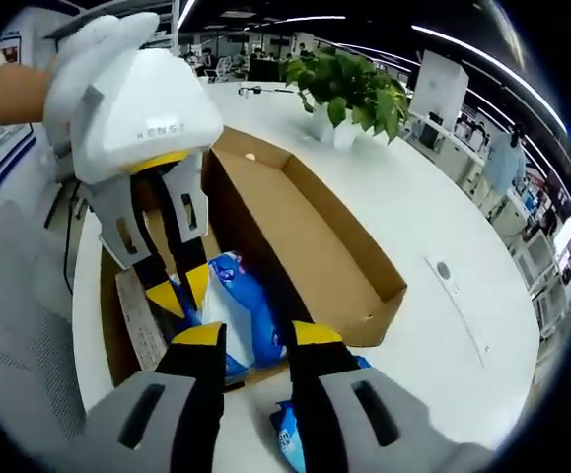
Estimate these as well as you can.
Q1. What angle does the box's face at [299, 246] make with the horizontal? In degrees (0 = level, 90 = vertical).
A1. 29 degrees

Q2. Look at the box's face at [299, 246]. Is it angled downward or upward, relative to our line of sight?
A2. upward

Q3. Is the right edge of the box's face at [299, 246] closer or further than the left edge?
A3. further

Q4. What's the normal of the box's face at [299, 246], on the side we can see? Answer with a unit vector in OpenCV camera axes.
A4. [0.57, -0.69, -0.46]

